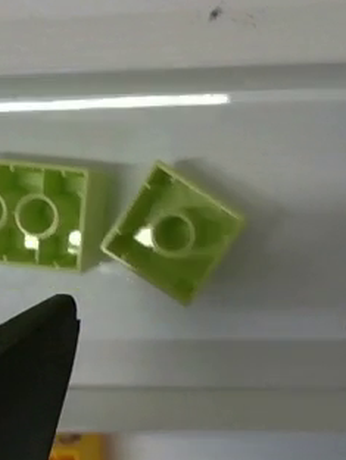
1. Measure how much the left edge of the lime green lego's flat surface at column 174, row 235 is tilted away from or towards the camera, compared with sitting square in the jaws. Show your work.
Normal (right, down, forward): (-0.20, -0.01, -0.98)
Line between the fingertips: (0.99, 0.00, -0.11)
Result: 5° away
